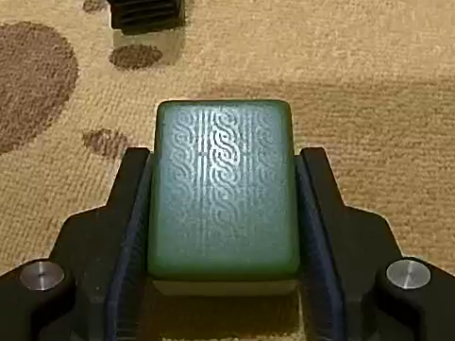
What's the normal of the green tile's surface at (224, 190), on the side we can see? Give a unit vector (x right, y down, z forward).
[-0.05, -0.46, -0.89]

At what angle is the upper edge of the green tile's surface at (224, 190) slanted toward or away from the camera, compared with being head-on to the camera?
25° away

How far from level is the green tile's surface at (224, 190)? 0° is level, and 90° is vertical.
3°

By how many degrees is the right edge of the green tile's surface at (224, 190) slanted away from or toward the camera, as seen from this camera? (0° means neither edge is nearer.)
3° toward

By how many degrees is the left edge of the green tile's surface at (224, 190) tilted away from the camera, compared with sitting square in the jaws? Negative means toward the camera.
3

